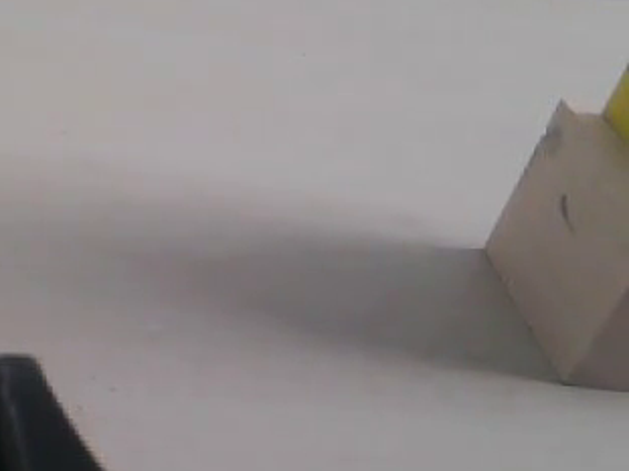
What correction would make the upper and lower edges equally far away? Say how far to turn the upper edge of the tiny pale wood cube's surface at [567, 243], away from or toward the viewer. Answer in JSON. {"turn": "toward", "degrees": 8}
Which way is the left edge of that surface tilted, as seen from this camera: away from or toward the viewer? away
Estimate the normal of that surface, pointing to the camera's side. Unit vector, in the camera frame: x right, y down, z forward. (-0.93, -0.08, -0.35)
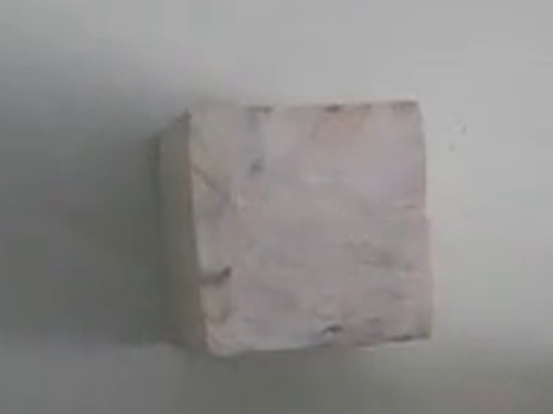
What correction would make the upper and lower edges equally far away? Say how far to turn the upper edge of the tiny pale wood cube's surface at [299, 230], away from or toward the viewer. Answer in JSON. {"turn": "toward", "degrees": 2}
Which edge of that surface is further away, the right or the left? the right edge
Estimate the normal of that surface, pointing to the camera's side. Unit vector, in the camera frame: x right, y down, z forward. (0.24, -0.05, -0.97)
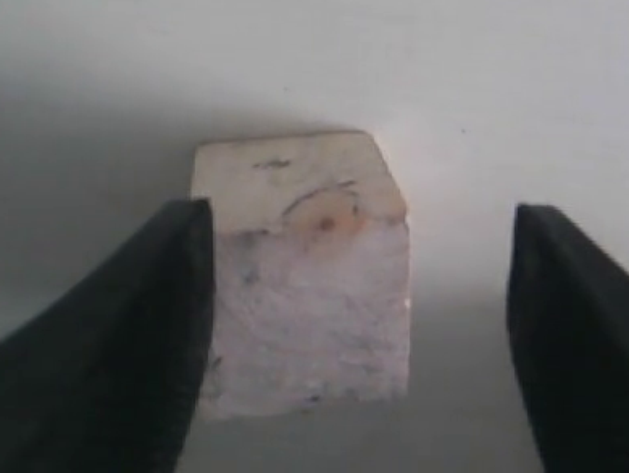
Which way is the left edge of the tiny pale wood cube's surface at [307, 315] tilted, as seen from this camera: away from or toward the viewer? toward
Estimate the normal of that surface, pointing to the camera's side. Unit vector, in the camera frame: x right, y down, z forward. (0.12, 0.49, -0.86)
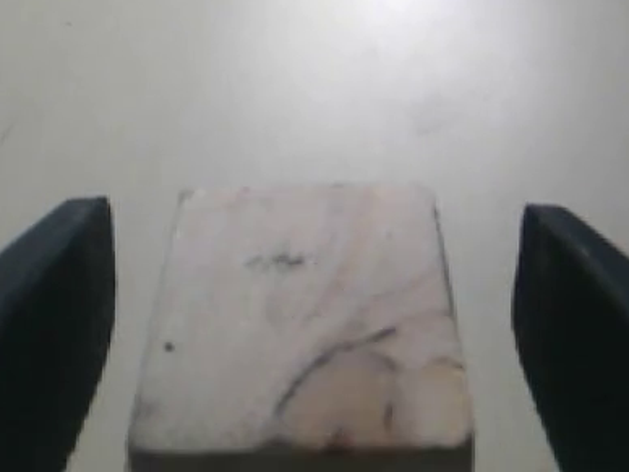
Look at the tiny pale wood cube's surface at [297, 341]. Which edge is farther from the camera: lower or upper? the upper edge
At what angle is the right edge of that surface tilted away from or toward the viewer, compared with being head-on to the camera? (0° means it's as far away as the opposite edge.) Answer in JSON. {"direction": "toward", "degrees": 4}
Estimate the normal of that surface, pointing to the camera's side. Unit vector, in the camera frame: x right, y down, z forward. (-0.04, -0.62, -0.79)
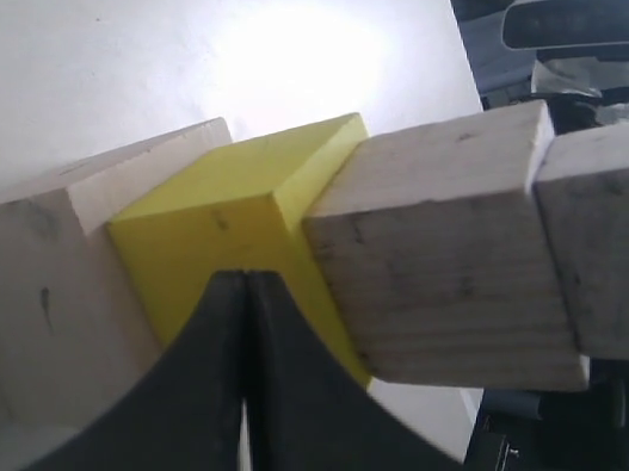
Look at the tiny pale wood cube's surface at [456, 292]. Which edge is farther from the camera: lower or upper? the lower edge
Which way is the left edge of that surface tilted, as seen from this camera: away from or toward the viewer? away
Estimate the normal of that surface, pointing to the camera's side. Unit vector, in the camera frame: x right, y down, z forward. (-0.38, 0.46, -0.80)
